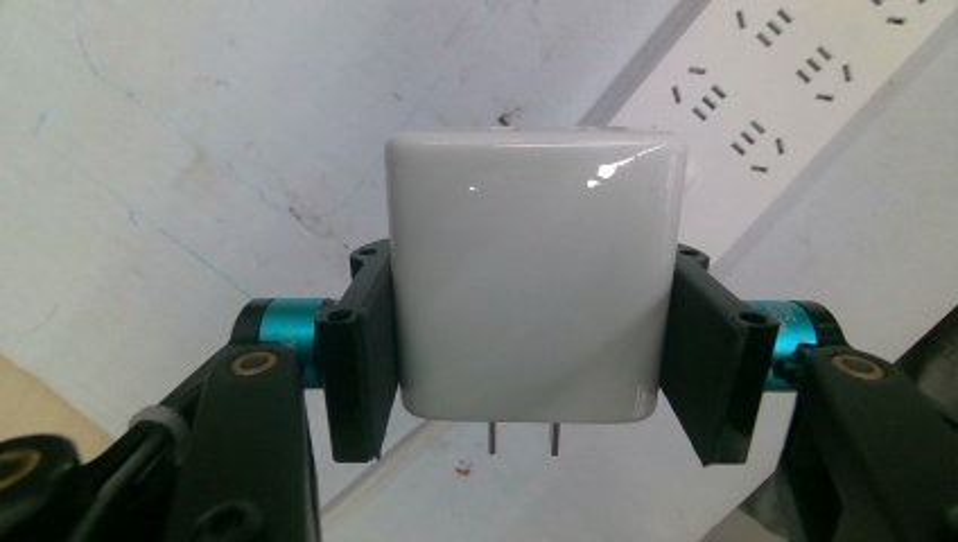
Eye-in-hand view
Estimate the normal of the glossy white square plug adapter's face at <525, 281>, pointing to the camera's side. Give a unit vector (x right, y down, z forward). (-0.03, 0.28, -0.96)
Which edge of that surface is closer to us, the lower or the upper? Upper
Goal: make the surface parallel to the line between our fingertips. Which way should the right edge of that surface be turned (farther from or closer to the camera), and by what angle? Turn it farther from the camera by 2°
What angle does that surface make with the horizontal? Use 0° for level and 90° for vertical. 5°
